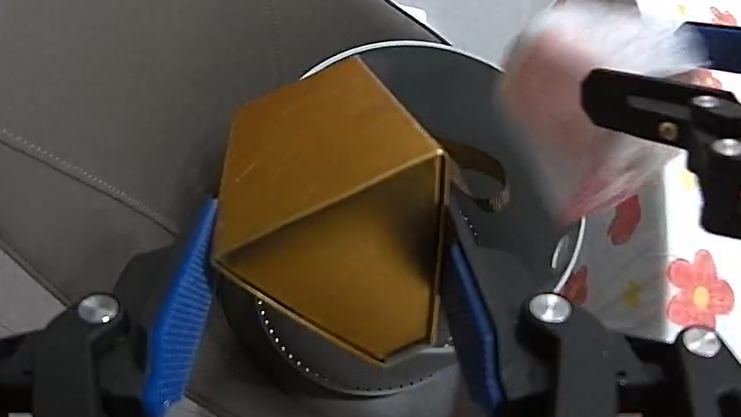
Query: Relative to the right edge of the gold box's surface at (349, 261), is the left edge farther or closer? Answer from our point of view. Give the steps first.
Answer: Normal (right, down, forward): [0.27, 0.45, -0.85]
Result: closer
